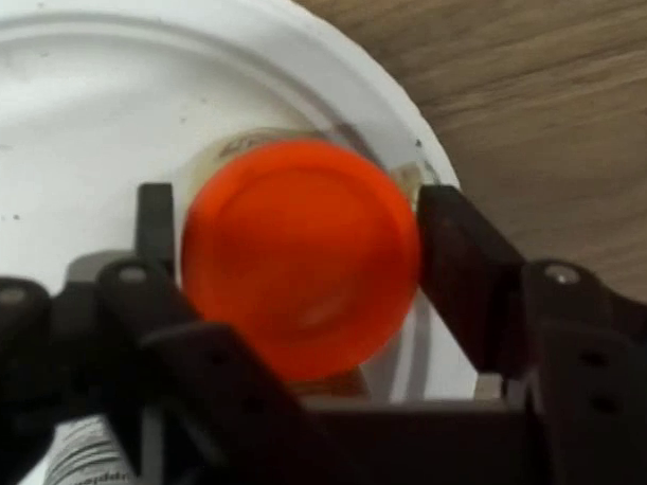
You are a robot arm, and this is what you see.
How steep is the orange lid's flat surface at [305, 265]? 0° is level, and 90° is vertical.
10 deg
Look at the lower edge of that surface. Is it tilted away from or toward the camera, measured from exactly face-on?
away
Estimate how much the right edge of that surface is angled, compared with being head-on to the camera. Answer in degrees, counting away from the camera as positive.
8
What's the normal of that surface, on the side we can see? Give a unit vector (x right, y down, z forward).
x=0.16, y=0.22, z=-0.96
